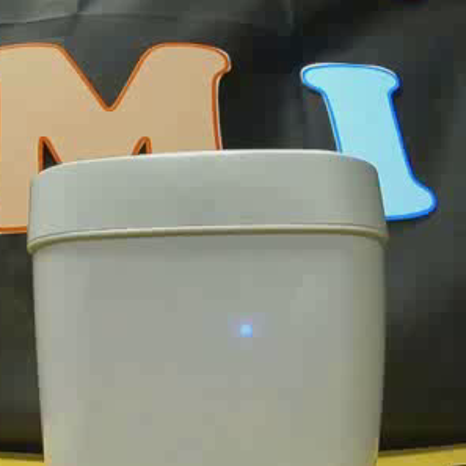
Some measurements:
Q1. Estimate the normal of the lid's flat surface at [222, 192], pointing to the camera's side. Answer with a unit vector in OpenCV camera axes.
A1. x=0.09, y=-0.16, z=-0.98

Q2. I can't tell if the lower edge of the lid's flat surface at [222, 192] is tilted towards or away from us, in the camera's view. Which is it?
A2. towards

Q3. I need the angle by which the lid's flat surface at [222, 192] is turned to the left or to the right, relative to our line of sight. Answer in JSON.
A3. {"direction": "right", "degrees": 4}

